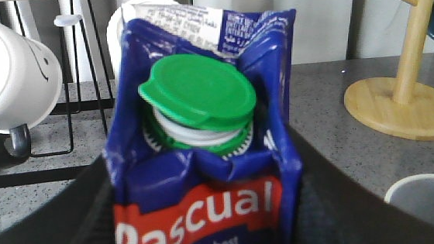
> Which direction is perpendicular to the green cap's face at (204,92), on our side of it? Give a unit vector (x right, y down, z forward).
x=0.19, y=-0.75, z=-0.64
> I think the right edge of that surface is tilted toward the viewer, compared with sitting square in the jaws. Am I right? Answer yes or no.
No.
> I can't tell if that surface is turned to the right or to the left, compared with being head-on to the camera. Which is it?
To the right.
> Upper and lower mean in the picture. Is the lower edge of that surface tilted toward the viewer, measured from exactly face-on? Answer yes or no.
Yes.
